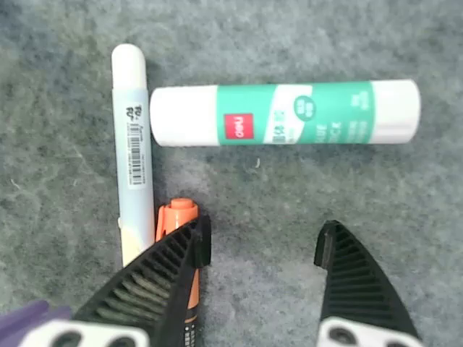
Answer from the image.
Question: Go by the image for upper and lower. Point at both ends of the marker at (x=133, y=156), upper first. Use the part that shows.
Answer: (x=128, y=44) and (x=138, y=263)

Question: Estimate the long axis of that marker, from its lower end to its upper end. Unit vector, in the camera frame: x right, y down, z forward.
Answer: x=-0.01, y=-0.99, z=-0.13

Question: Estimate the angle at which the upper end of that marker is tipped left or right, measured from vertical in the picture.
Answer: 3 deg left.

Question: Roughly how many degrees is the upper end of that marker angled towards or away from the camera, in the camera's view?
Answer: 5 deg towards the camera.

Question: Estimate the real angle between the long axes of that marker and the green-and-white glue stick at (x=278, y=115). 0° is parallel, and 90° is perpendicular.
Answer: 89 deg.

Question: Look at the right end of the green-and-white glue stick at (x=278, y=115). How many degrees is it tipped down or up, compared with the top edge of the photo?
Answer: 1 deg up.

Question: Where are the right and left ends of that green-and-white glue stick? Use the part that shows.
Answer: (x=420, y=112) and (x=150, y=117)

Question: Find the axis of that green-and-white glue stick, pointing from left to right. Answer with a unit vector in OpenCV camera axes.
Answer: x=0.99, y=0.00, z=-0.14

